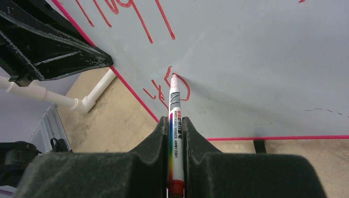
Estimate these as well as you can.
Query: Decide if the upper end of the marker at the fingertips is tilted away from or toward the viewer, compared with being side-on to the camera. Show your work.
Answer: Ends: upper 174,74; lower 176,197
Axis, lower to upper (right, down, forward): (-0.01, -0.56, 0.83)
Result: away
